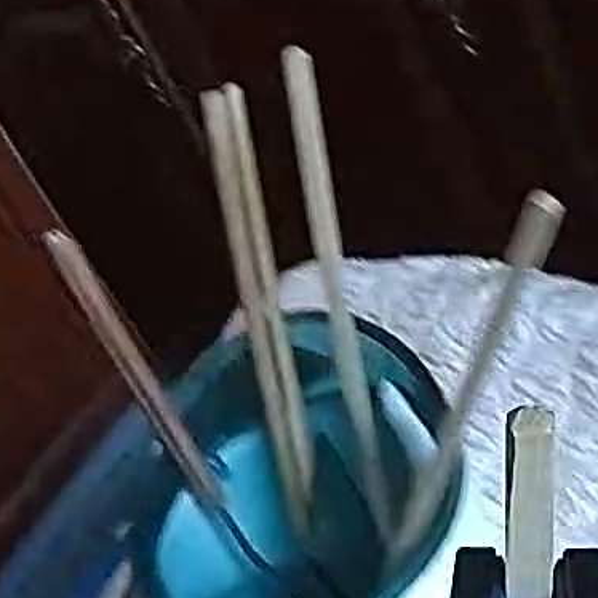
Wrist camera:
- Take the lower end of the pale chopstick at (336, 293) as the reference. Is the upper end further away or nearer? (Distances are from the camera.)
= Nearer
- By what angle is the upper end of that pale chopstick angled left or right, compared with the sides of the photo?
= Left by 10°
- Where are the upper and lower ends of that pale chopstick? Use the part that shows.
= (294, 46) and (385, 539)
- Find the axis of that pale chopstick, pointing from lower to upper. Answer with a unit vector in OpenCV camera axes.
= (-0.19, -0.94, -0.29)
